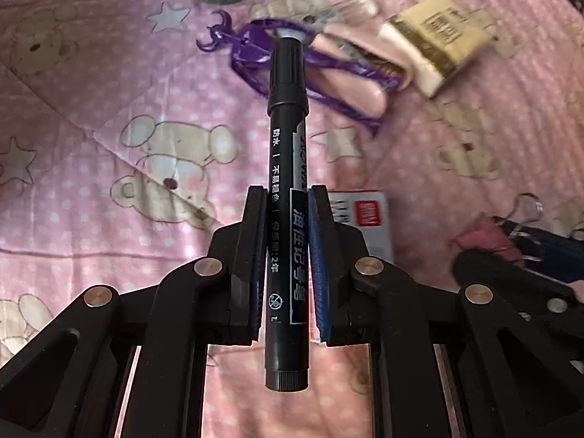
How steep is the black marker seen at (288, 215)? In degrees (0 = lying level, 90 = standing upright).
1 degree
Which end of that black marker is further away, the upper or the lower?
The upper end
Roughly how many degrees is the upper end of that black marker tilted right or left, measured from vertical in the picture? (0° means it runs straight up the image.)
0 degrees
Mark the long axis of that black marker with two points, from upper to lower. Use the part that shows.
(286, 37) and (289, 391)
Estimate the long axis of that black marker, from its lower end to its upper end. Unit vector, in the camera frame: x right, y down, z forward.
x=-0.01, y=-0.98, z=0.21
